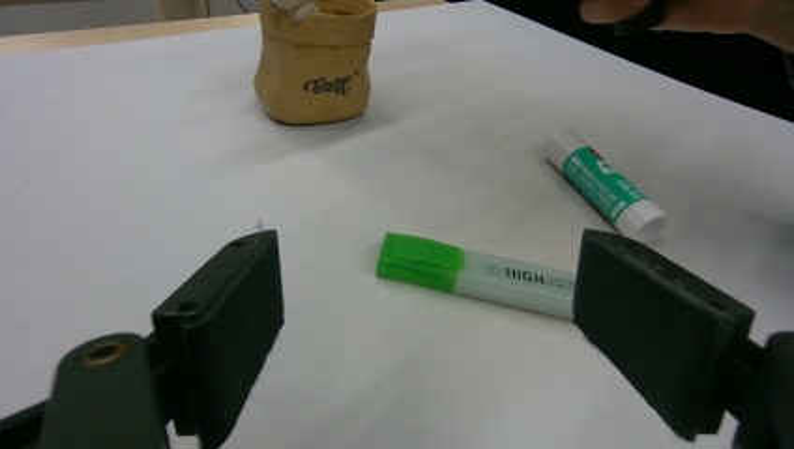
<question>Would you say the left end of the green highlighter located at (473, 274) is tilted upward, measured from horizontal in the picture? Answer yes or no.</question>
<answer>Yes</answer>
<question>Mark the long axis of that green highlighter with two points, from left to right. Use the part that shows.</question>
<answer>(380, 252) and (575, 298)</answer>
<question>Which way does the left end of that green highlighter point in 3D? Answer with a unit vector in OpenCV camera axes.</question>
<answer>(-0.97, -0.23, 0.05)</answer>
